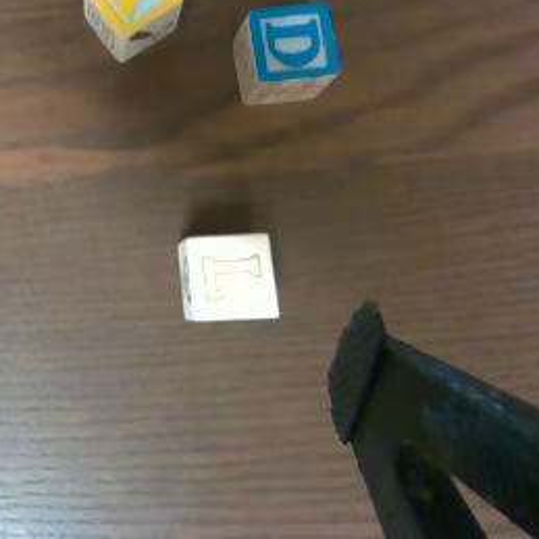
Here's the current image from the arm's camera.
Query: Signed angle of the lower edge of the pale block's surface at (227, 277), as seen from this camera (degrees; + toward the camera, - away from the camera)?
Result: 3
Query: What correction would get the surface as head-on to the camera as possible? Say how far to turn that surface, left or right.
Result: turn it 10° left
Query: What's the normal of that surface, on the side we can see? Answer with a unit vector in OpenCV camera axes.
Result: [0.23, -0.07, -0.97]
